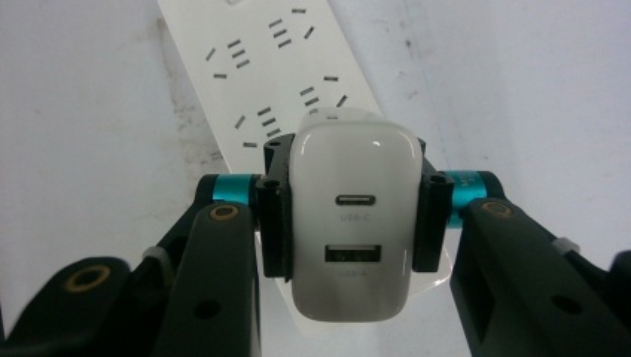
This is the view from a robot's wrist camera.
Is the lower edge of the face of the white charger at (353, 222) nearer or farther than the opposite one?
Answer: farther
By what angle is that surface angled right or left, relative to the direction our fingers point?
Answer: 1° left
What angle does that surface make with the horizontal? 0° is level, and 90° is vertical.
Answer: 17°
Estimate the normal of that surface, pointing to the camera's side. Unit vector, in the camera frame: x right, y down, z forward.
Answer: (-0.01, 0.22, -0.97)
